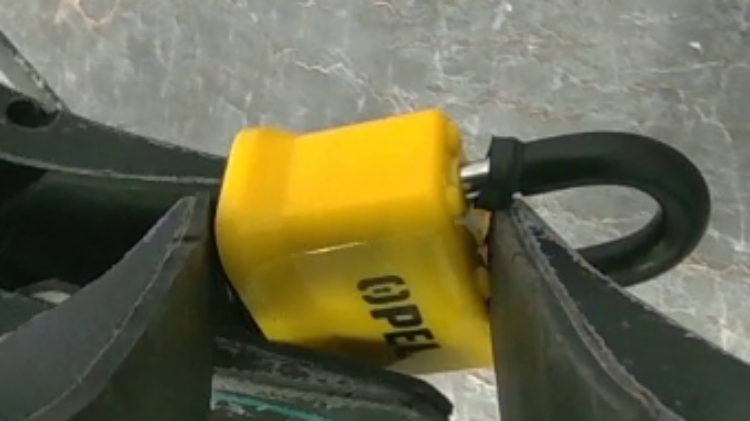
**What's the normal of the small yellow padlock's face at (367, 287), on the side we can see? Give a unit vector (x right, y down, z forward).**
[-0.04, 0.68, -0.73]

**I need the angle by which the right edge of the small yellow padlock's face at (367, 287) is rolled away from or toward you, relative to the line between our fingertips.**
3° toward.

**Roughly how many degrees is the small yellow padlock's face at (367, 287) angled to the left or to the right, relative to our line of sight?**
4° left.

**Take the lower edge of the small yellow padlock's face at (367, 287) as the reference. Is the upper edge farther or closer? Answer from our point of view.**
Closer.

